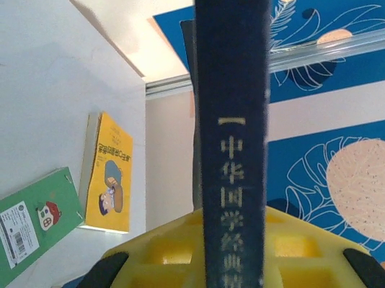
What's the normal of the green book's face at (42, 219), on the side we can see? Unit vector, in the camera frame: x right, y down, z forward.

(0.94, -0.18, -0.28)

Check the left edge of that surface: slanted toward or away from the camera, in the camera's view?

Toward the camera

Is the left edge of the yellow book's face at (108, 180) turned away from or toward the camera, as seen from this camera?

Toward the camera

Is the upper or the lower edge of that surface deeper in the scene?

The upper edge

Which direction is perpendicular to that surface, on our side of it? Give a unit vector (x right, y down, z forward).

(0.96, -0.14, -0.25)

